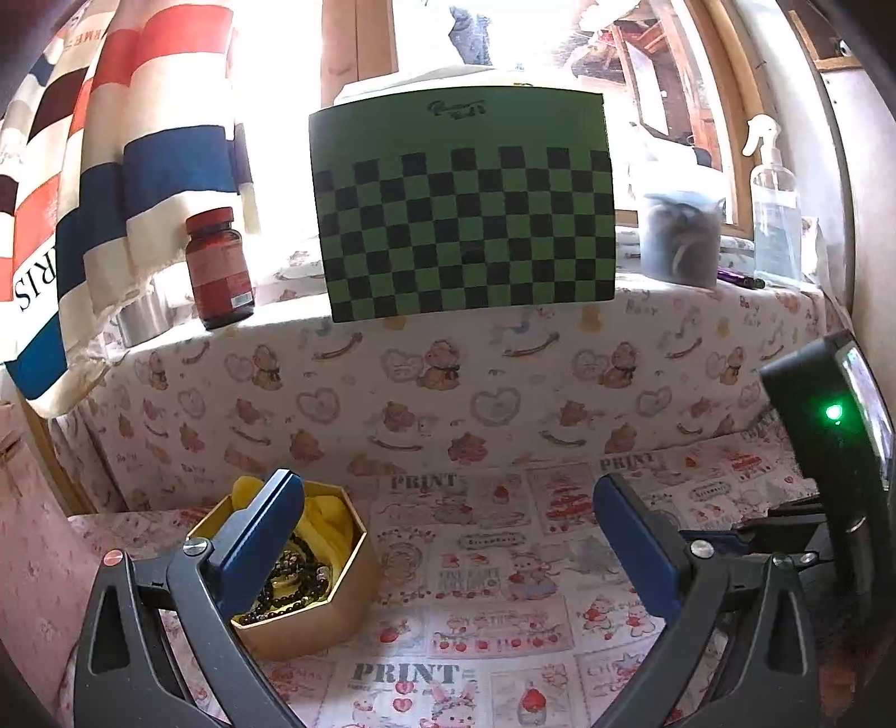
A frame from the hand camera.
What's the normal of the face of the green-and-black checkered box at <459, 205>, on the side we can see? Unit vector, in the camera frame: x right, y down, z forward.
x=0.01, y=0.41, z=-0.91
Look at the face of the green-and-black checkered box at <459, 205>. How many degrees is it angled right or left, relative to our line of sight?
right by 2 degrees
